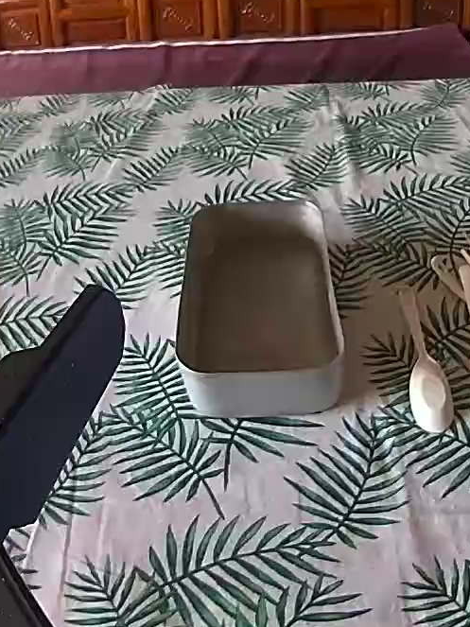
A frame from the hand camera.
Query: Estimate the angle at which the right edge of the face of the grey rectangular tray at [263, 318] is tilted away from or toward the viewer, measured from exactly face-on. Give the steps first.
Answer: Normal (right, down, forward): (-0.10, -0.69, -0.71)
Result: toward by 6 degrees
